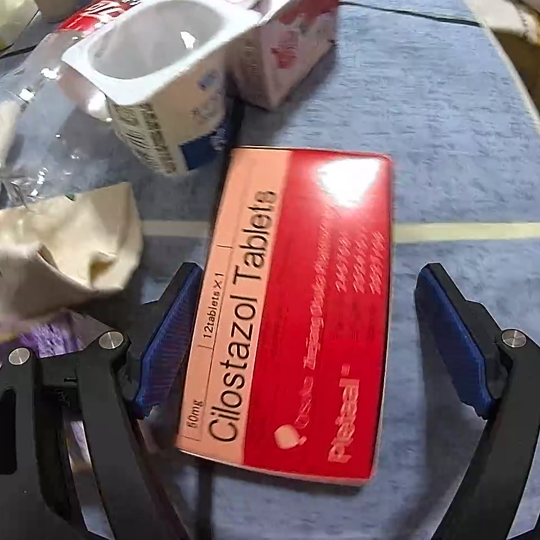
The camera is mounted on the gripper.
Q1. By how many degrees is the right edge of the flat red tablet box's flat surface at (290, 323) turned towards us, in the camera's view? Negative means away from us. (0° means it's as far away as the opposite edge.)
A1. 6

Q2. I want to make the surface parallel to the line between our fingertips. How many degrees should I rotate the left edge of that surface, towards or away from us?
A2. turn it towards us by 4 deg

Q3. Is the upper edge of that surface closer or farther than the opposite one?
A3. farther

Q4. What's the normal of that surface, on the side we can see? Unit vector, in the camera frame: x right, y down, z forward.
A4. x=-0.16, y=-0.29, z=-0.94

